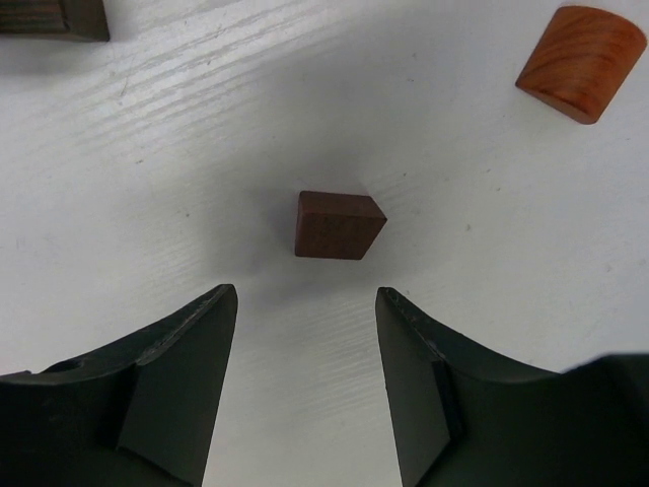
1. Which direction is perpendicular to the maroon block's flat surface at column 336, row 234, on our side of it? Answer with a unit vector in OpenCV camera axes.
(0.03, 0.82, -0.58)
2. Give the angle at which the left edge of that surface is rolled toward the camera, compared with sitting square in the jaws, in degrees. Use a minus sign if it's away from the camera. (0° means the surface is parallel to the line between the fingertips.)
2
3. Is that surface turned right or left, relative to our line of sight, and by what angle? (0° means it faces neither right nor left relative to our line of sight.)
4° right
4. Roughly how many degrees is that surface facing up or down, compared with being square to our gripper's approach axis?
5° down
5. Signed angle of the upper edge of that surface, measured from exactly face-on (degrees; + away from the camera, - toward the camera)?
-54
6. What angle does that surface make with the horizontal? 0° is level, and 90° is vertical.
33°
